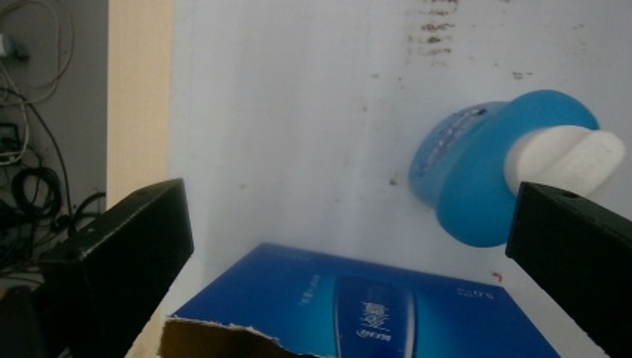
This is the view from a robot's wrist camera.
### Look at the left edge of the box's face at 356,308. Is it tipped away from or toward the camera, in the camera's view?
toward

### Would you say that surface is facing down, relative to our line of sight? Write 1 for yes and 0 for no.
0

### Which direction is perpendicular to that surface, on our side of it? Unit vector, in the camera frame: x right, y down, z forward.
[0.14, -0.98, -0.14]

